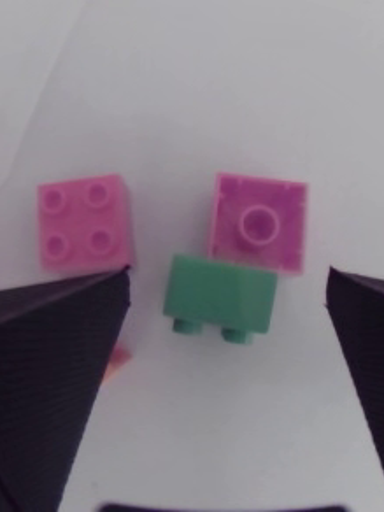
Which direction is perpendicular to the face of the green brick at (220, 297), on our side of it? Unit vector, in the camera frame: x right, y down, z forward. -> [-0.02, -0.09, -1.00]
